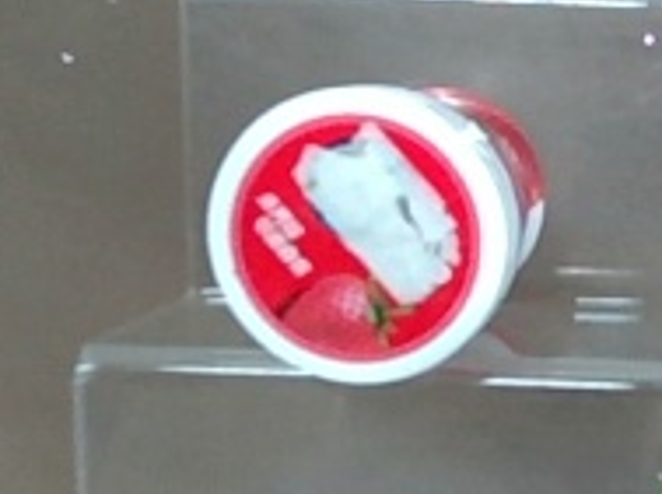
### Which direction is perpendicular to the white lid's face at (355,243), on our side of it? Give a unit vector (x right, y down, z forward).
(-0.23, 0.13, -0.96)

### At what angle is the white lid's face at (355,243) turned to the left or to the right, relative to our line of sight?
to the left by 13°

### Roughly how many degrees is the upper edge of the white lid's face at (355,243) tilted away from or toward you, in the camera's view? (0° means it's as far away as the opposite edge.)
toward me by 8°

